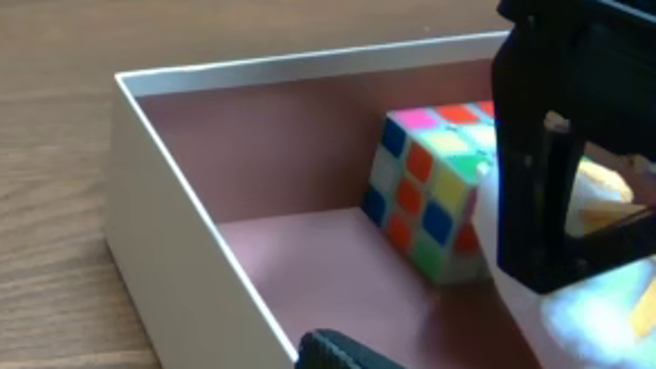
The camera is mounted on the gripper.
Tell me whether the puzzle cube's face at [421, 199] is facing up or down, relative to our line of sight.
down
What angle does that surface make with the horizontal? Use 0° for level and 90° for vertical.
89 degrees
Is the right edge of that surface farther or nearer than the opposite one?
nearer
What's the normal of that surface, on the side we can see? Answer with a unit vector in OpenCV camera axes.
[-0.84, 0.16, -0.52]
